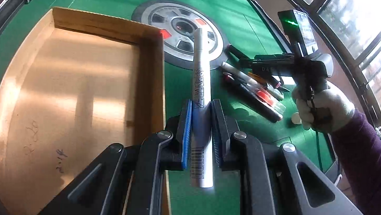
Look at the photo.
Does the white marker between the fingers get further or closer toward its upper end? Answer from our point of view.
further
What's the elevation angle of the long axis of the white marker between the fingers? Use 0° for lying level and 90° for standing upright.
13°
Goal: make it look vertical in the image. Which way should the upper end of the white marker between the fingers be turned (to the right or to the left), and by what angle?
0°
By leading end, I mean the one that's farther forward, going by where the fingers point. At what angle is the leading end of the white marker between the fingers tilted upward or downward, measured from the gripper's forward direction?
upward by 44°
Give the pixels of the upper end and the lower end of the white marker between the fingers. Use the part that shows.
(202,27) and (201,187)
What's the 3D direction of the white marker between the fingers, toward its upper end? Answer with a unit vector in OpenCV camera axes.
(0.03, -0.97, 0.25)
